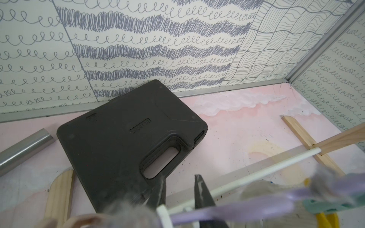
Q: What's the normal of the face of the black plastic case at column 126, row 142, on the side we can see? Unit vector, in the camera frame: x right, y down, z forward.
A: [0.19, -0.59, -0.79]
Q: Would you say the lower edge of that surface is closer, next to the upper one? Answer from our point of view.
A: Yep.
